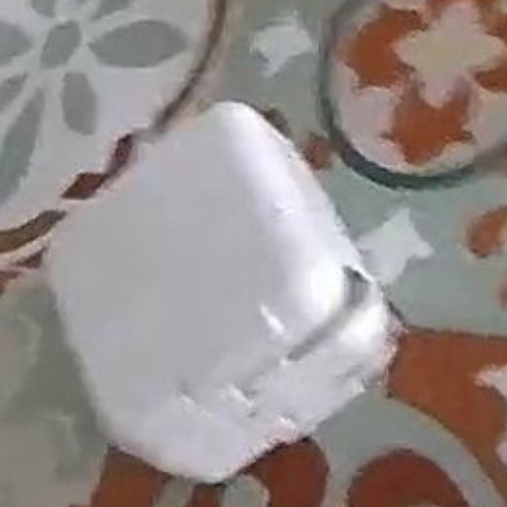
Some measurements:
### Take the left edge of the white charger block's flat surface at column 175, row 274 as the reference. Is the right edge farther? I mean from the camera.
Nope

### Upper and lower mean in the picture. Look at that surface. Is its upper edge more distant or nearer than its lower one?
More distant

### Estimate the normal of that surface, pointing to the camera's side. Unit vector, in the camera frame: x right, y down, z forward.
x=-0.49, y=-0.39, z=-0.78

